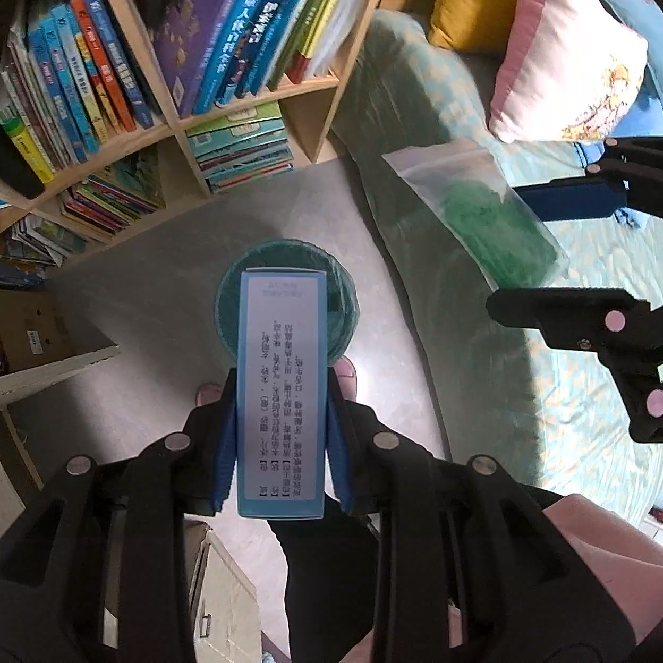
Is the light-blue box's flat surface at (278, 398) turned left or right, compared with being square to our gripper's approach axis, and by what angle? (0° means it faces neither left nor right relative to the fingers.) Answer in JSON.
{"direction": "right", "degrees": 5}
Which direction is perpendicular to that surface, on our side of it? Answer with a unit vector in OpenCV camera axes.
(0.23, -0.15, -0.96)
